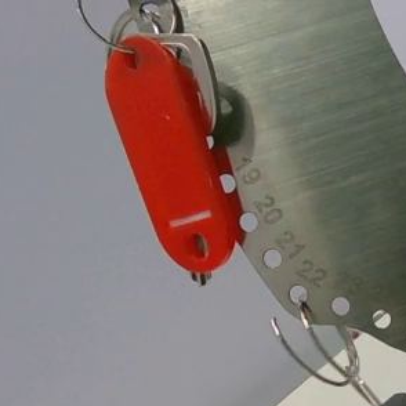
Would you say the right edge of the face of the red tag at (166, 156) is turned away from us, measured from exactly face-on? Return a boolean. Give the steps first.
Normal (right, down, forward): (-0.45, 0.14, -0.88)
Result: false

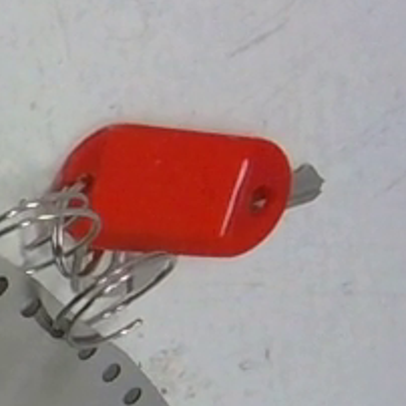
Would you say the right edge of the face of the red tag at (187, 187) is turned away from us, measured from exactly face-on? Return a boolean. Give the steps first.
Normal (right, down, forward): (0.72, 0.20, -0.66)
Result: true

